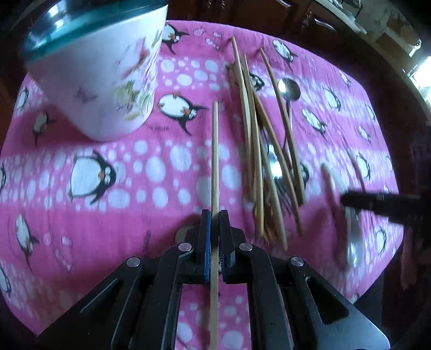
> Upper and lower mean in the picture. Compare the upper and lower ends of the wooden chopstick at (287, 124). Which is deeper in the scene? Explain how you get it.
Ends: upper (260, 48); lower (301, 205)
Axis, lower to upper (right, down, forward): [-0.04, -0.97, 0.25]
Result: Upper
